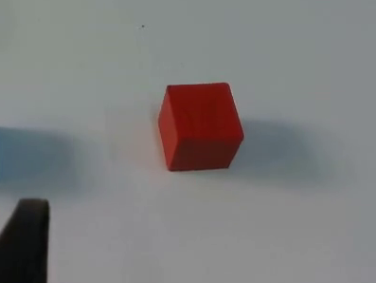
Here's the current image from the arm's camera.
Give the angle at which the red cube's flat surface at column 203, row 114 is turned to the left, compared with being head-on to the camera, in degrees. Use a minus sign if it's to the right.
-14

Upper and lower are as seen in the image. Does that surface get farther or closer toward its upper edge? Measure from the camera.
Farther.

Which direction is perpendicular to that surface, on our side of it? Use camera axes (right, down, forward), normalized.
x=0.18, y=-0.52, z=-0.84

